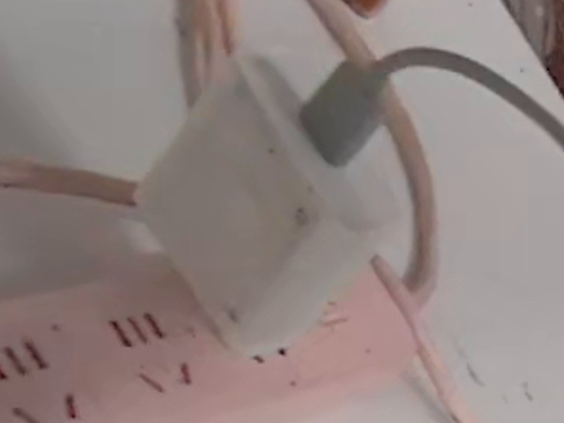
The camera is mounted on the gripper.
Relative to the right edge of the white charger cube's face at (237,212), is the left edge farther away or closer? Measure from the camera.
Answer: Farther away.
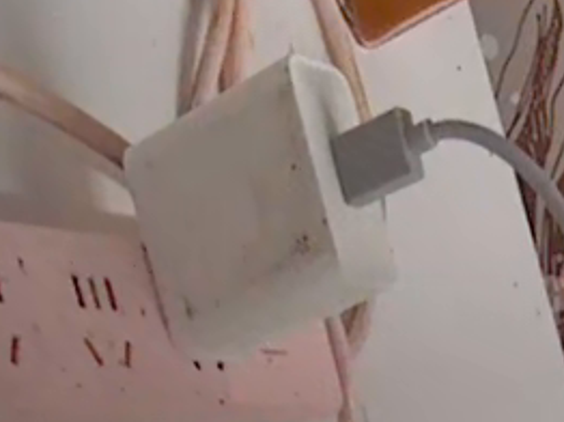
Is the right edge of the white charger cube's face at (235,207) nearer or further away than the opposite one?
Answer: Nearer.
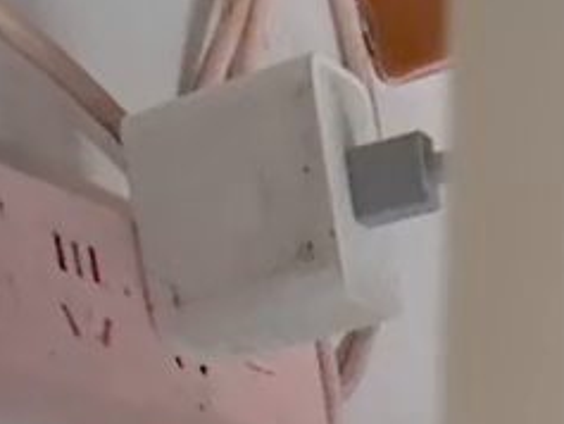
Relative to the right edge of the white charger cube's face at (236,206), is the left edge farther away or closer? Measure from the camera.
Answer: Farther away.
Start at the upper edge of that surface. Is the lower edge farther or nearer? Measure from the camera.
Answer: Nearer.
